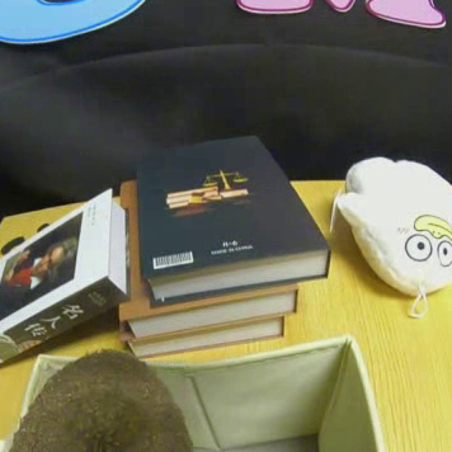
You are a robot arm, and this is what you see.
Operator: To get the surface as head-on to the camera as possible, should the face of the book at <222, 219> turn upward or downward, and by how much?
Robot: turn it 53 degrees down
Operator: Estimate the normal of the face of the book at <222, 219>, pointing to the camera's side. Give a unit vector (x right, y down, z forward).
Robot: [-0.11, -0.78, -0.61]
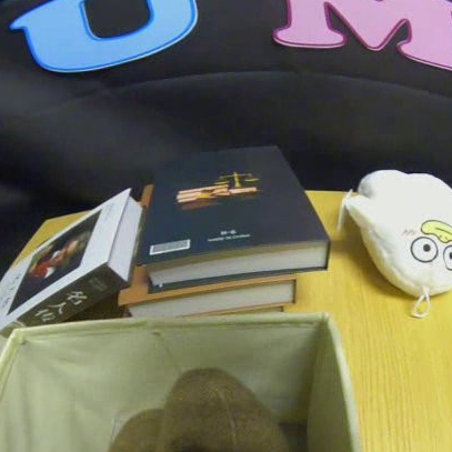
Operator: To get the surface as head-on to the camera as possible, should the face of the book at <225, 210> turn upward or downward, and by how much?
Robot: turn it 58 degrees down
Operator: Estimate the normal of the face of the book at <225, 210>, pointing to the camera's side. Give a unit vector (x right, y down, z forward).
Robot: [-0.14, -0.81, -0.57]
